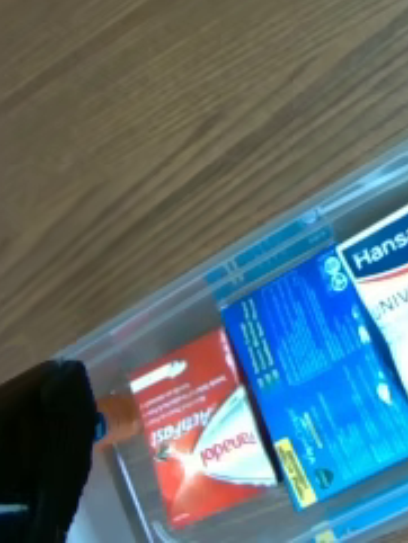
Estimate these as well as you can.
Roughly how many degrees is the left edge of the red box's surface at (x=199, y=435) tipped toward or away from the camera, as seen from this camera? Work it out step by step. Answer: Normal (right, down, forward): x=-0.57, y=0.00, z=-0.82
Result: Away from the camera by 35 degrees
